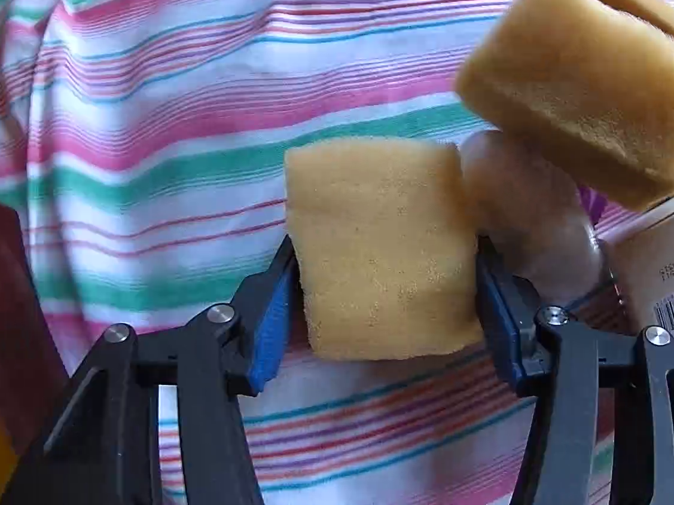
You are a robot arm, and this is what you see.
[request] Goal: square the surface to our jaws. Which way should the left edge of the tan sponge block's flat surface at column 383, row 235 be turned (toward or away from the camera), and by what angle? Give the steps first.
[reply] Normal (right, down, forward): x=0.01, y=-0.05, z=-1.00
Line between the fingertips: x=0.99, y=0.02, z=-0.11
Result: turn it 7° away from the camera
